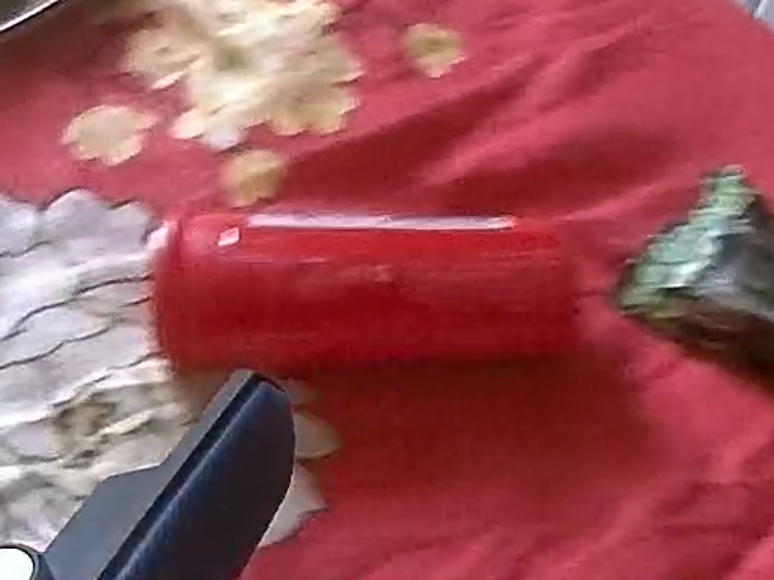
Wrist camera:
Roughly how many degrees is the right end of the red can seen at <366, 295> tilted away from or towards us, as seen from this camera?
8° away
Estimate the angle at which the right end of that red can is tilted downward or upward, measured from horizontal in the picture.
2° up
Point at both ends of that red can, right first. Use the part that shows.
<582, 286> and <151, 298>
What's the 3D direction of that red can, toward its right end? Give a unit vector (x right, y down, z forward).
[0.99, -0.04, 0.16]
